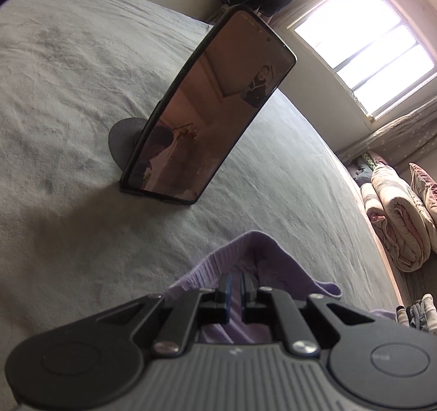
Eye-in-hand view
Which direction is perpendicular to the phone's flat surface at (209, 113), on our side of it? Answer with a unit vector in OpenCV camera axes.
(0.45, 0.61, -0.65)
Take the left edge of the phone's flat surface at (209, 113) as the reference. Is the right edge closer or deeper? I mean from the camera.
Deeper
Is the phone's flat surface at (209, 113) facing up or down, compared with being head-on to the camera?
Down
